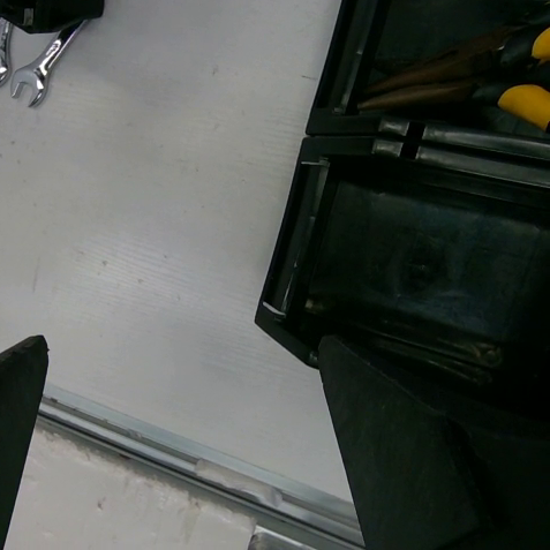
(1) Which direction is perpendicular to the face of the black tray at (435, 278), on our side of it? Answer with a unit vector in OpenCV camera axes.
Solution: (-0.13, 0.11, -0.99)
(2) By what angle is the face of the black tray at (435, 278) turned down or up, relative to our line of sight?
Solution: down by 7 degrees
